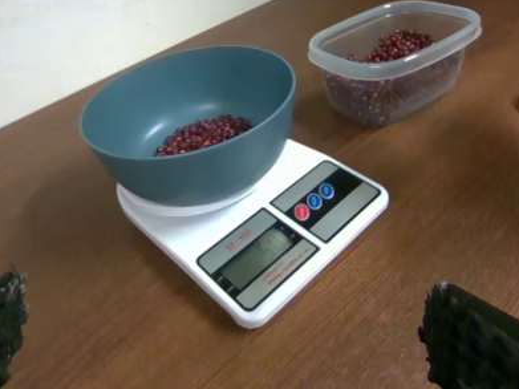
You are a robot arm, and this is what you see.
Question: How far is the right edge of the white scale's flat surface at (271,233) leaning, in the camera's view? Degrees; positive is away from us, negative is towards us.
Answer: -3

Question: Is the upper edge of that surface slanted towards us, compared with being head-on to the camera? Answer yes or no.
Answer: No.

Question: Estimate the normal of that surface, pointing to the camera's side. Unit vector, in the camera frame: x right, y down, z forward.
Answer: [-0.06, -0.69, -0.72]

